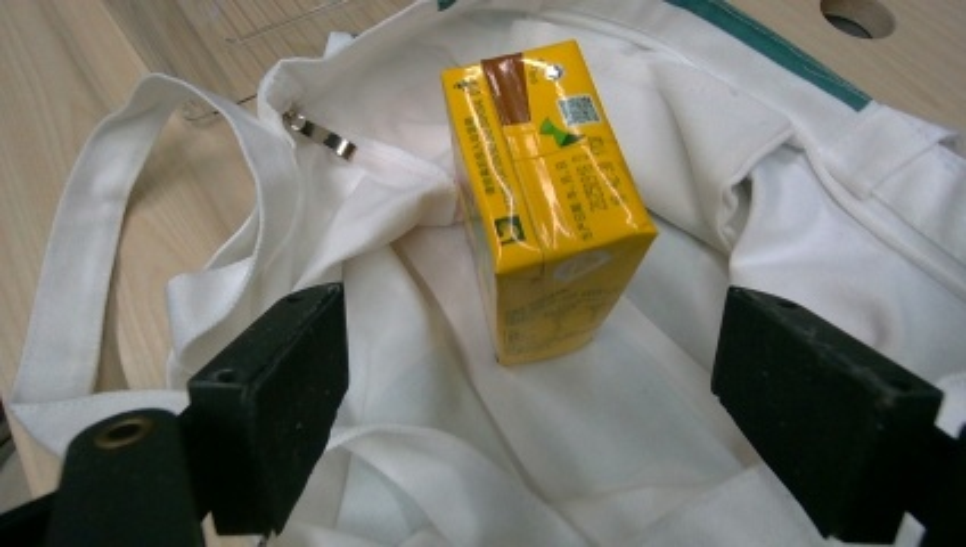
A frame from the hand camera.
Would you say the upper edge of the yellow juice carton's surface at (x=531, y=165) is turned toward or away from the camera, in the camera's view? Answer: Away.
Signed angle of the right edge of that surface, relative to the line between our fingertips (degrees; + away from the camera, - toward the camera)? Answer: -3
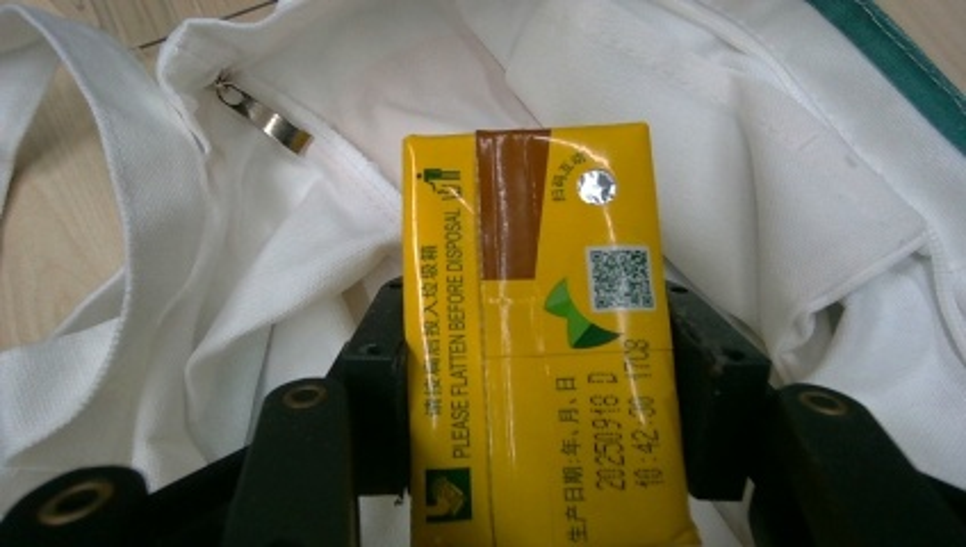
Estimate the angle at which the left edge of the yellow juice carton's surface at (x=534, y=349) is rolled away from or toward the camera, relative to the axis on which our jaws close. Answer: 3 degrees away.
